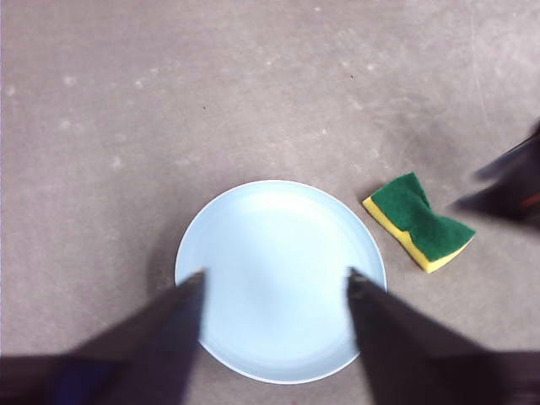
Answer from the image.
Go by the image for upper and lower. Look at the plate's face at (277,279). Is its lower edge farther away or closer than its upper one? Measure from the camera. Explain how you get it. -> Normal (right, down, forward): (0.12, -0.52, -0.85)
Result: Closer.
